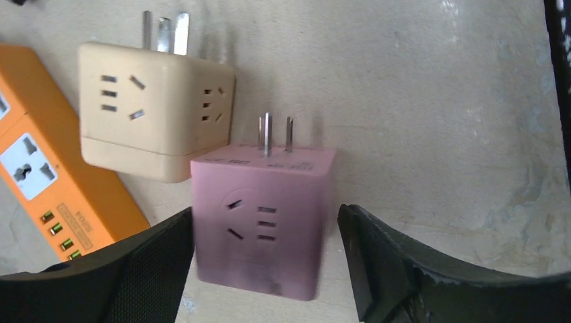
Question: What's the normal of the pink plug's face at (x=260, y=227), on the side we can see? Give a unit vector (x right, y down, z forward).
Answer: x=-0.20, y=0.23, z=-0.95

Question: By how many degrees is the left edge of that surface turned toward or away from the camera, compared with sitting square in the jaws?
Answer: Away by 12°.

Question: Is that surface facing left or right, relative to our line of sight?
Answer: Left.

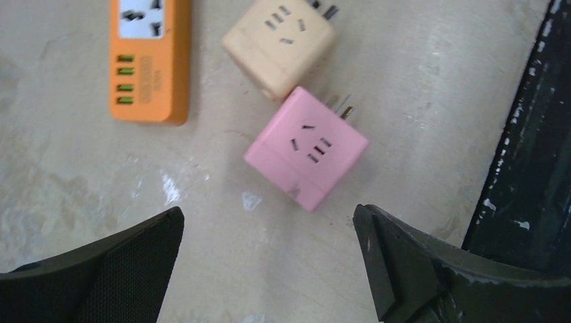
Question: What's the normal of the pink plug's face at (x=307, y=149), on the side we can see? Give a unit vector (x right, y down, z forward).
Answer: x=-0.06, y=0.04, z=-1.00

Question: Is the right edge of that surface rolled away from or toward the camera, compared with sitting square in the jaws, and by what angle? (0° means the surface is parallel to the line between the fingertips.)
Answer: Toward by 3°.

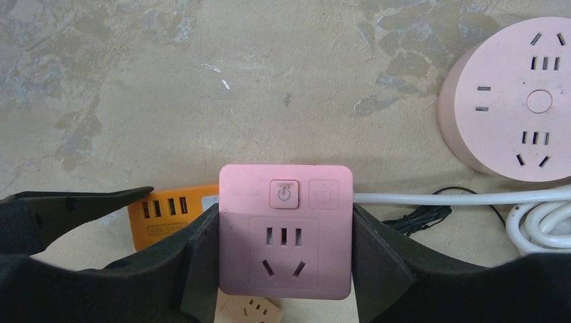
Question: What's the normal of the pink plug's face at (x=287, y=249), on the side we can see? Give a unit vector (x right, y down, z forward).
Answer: x=-0.07, y=-0.16, z=-0.98

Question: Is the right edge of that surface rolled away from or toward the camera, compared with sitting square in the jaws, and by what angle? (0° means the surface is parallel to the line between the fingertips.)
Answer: Toward by 3°.

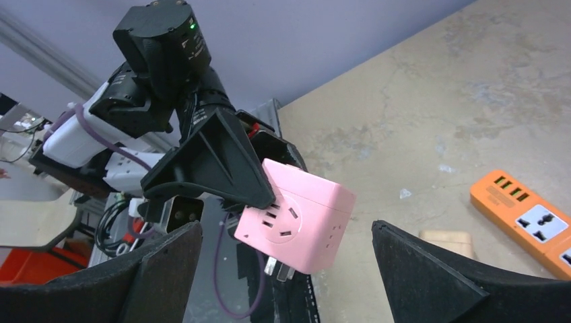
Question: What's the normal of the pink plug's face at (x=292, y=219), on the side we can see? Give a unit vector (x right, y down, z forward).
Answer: x=-0.40, y=-0.18, z=-0.90

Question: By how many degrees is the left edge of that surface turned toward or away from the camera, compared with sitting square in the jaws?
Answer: Away by 23°.

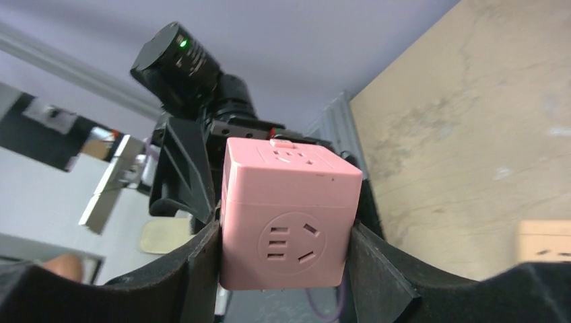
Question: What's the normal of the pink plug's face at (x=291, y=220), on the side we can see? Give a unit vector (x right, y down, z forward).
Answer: x=0.19, y=0.19, z=-0.96

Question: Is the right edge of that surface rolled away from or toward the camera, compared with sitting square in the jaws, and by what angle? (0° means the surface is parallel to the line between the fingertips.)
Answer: Away by 12°.

